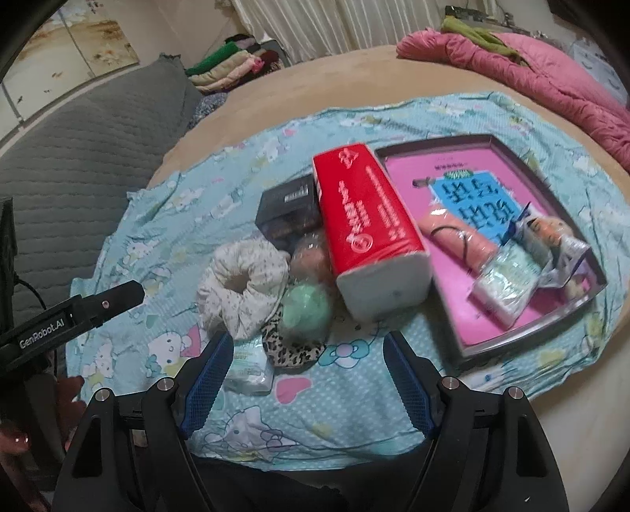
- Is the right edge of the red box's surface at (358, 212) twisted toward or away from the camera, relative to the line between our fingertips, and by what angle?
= toward by 20°
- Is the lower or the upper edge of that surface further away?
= upper
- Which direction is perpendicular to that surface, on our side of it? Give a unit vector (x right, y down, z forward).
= x=-0.32, y=-0.57, z=-0.75
